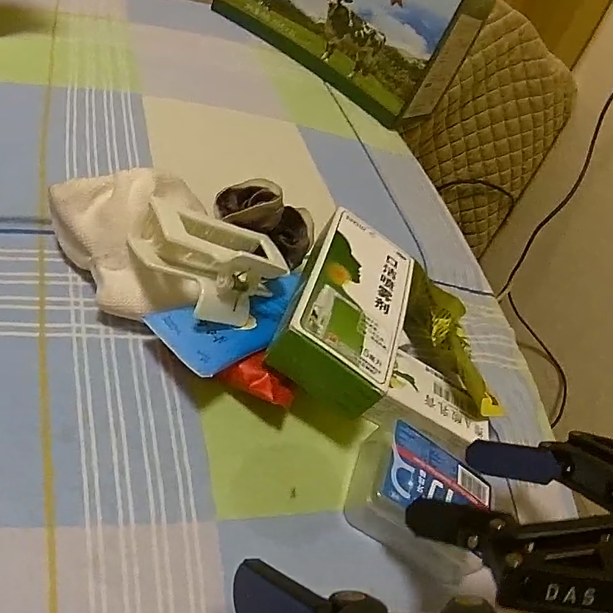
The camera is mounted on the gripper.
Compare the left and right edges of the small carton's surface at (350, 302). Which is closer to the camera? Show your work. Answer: Normal (right, down, forward): x=0.49, y=-0.59, z=-0.65
Result: The left edge.
